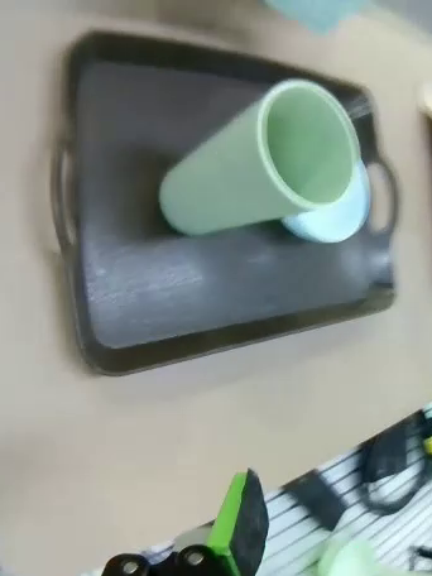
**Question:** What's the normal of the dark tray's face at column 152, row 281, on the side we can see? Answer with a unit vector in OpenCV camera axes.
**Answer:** x=0.52, y=-0.07, z=-0.85

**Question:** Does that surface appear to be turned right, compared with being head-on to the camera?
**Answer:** Yes.

